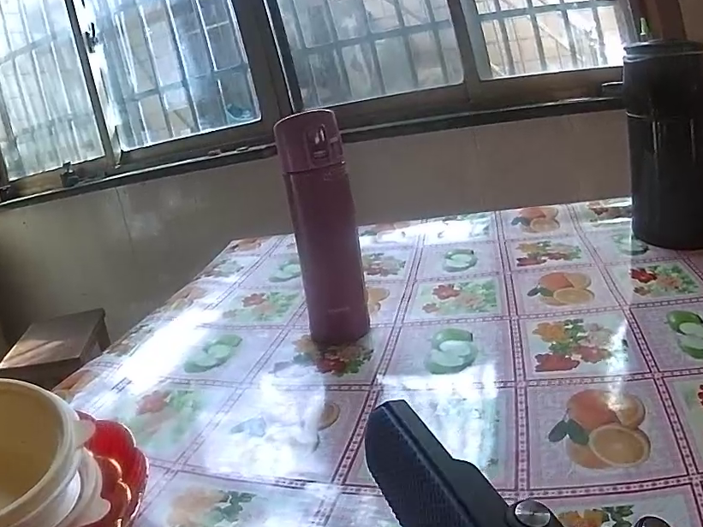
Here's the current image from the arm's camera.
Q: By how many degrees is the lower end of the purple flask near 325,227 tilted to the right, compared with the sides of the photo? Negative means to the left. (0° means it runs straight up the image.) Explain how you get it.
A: Ends: lower 345,343; upper 300,113
Result: 11
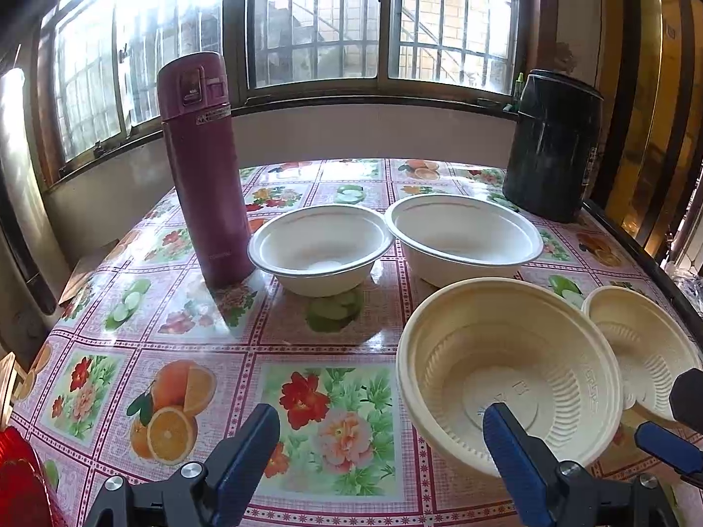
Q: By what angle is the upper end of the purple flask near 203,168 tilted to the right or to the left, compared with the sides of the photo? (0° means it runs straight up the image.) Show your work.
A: Ends: upper 194,53; lower 230,285
Result: To the left by 9 degrees
